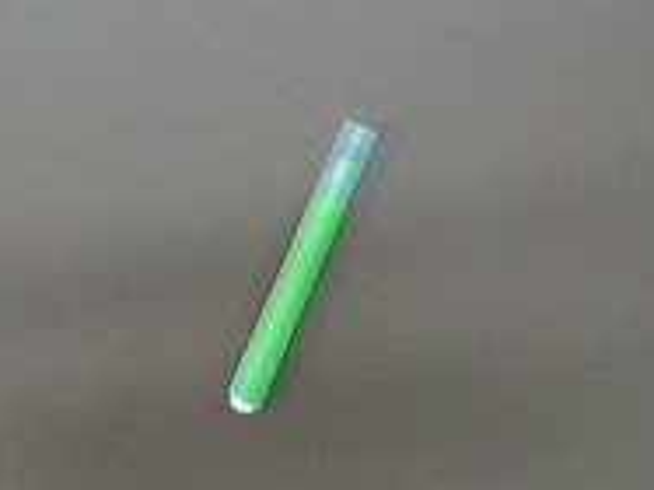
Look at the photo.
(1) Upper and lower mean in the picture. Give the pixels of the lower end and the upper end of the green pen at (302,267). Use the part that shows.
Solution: (239,411) and (363,125)
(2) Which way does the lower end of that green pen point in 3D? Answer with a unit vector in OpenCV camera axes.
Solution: x=-0.40, y=0.91, z=0.10
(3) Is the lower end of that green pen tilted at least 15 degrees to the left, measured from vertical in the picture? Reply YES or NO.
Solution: YES
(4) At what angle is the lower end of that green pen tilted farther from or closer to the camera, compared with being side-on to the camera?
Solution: 7 degrees farther from the camera
